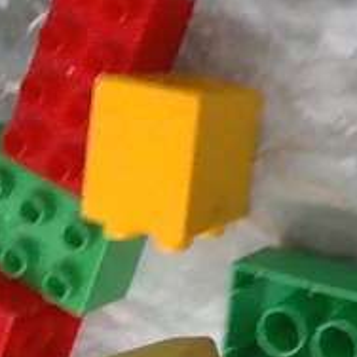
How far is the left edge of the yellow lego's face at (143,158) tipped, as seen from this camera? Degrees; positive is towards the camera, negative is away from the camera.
-37
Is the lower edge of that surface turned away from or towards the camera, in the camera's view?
away from the camera
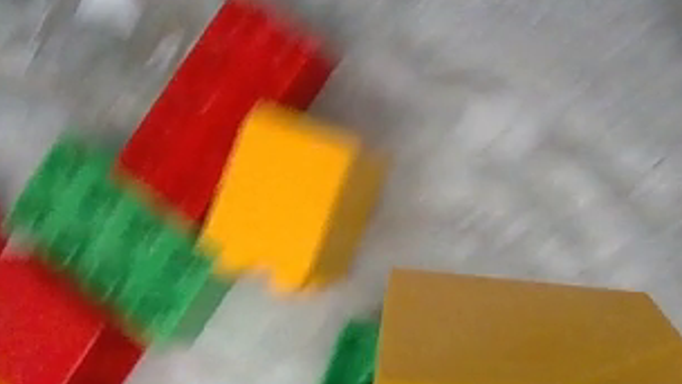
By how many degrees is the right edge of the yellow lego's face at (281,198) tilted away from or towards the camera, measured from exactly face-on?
23° towards the camera
